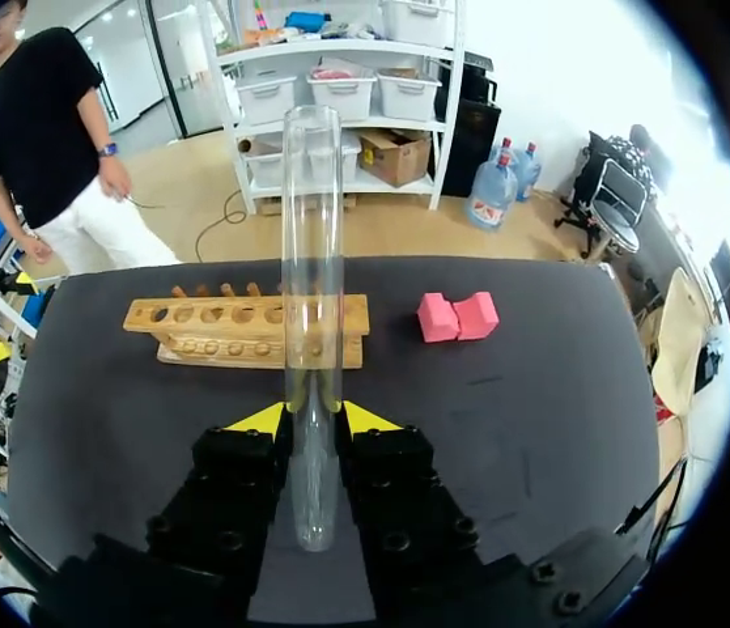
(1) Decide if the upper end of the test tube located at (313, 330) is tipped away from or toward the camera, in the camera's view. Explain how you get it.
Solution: Ends: upper (314, 106); lower (316, 551)
Axis, lower to upper (right, down, forward): x=0.02, y=-0.99, z=-0.11
Result: Toward
